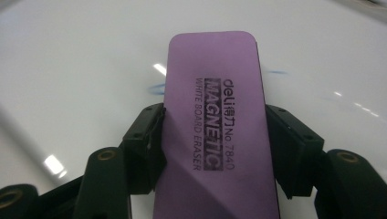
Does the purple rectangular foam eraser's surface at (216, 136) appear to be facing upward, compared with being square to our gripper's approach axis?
Yes.

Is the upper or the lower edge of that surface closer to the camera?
The lower edge.

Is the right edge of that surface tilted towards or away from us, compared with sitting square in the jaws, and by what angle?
Towards us by 5°.

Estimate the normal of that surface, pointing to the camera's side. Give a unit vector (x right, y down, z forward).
(-0.08, -0.33, -0.94)

